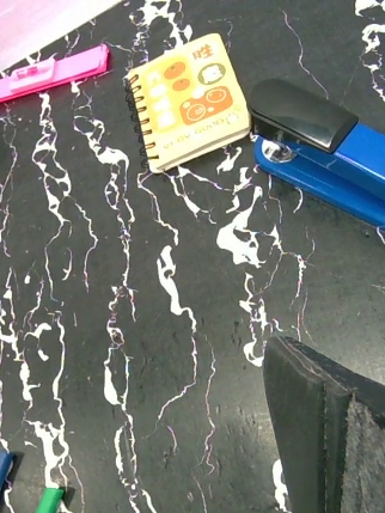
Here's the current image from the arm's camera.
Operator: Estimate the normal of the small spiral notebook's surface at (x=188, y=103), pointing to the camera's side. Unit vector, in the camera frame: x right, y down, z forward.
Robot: (-0.32, -0.39, -0.86)
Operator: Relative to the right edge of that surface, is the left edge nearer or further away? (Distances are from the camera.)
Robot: Further away.
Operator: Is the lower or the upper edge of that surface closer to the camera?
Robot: Lower.
